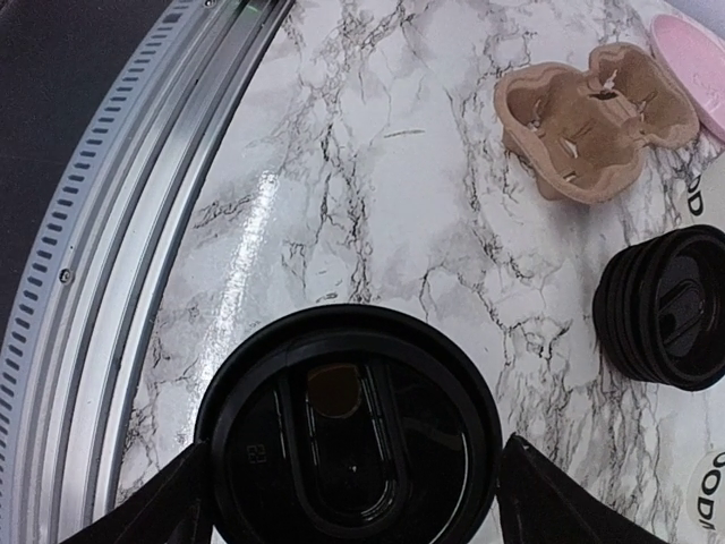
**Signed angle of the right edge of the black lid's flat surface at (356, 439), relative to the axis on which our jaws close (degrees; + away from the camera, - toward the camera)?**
5

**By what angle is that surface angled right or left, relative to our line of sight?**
5° right

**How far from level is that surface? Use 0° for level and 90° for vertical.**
4°

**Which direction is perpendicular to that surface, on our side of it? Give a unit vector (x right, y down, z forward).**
x=0.10, y=-0.29, z=-0.95

